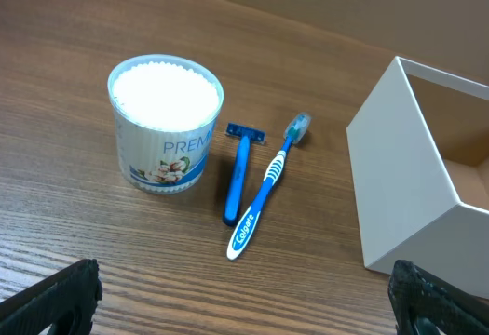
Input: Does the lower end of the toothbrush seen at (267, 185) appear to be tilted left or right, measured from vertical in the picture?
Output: Left
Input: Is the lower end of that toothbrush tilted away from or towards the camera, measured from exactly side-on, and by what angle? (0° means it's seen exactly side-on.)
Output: Towards the camera by 43 degrees
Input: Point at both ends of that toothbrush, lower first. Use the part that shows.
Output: (229, 259) and (304, 112)
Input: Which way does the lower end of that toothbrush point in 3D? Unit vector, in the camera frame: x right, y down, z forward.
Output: x=-0.40, y=0.65, z=-0.65
